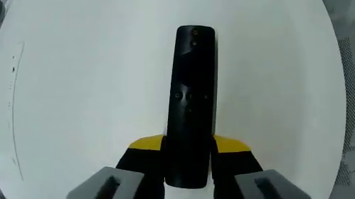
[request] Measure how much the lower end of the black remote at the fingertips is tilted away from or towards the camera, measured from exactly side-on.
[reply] 6 deg towards
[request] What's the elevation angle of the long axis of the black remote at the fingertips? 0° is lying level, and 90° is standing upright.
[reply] 4 deg
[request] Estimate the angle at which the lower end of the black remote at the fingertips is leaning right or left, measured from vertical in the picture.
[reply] 4 deg left
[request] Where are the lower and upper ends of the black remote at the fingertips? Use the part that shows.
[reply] <185, 188> and <196, 25>
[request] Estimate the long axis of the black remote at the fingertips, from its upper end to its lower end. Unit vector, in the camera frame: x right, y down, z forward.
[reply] x=-0.08, y=0.99, z=-0.12
